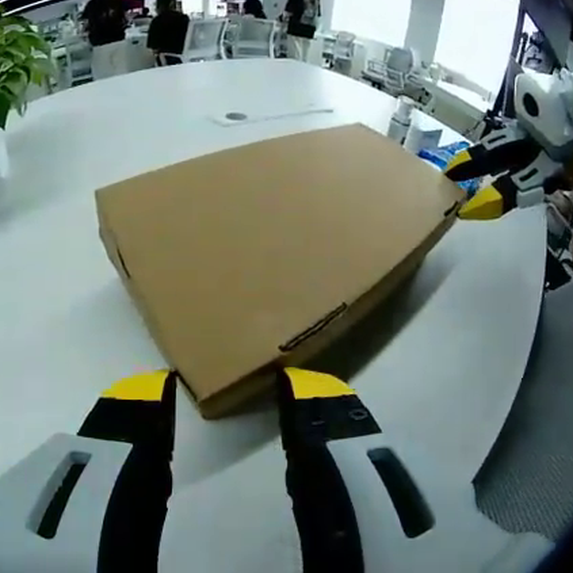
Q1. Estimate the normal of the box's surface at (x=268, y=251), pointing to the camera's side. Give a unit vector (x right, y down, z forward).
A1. [0.18, -0.56, -0.81]

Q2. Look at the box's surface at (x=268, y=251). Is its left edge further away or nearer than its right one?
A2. Nearer.

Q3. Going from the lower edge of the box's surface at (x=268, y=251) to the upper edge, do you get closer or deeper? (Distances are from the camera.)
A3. Deeper.

